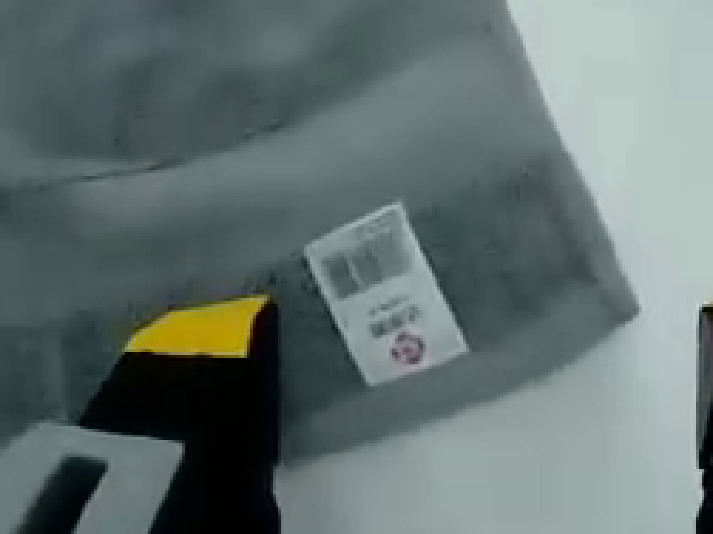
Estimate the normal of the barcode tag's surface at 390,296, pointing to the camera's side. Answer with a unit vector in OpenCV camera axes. (-0.19, -0.03, -0.98)
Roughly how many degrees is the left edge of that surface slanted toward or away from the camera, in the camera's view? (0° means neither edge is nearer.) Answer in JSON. {"direction": "away", "degrees": 8}
